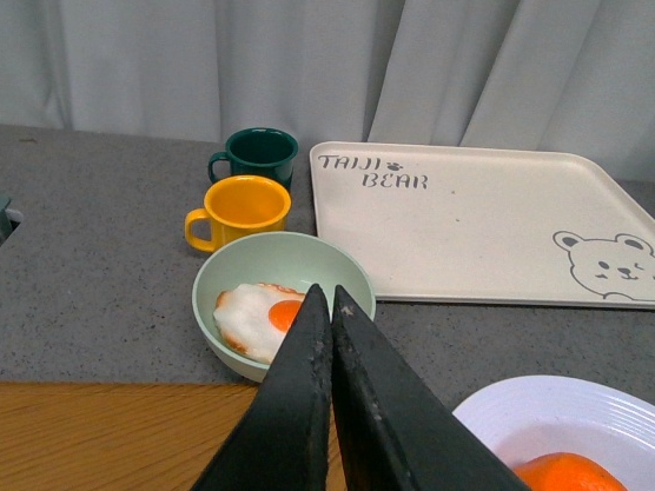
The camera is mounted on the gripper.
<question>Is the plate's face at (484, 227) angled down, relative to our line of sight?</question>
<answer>no</answer>
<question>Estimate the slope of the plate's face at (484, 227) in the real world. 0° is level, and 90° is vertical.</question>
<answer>1°</answer>
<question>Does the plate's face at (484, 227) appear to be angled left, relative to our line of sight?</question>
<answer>no</answer>
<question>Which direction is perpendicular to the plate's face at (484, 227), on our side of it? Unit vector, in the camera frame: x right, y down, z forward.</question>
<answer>[0.13, -0.75, -0.65]</answer>
